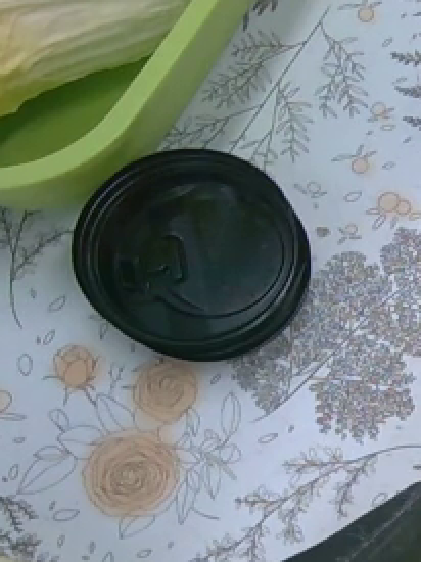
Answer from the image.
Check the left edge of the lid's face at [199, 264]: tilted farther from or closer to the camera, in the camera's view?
farther
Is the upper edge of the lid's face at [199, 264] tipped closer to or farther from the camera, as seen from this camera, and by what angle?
21° farther
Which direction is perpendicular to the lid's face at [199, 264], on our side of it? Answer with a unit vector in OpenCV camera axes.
(-0.26, -0.32, -0.91)
